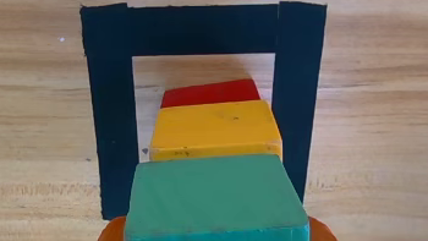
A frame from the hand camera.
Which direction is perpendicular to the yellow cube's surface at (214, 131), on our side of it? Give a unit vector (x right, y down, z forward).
(-0.03, -0.94, -0.34)
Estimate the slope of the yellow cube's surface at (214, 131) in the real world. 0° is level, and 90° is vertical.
89 degrees.
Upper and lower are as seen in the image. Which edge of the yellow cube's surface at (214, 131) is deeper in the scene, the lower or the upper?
Upper.
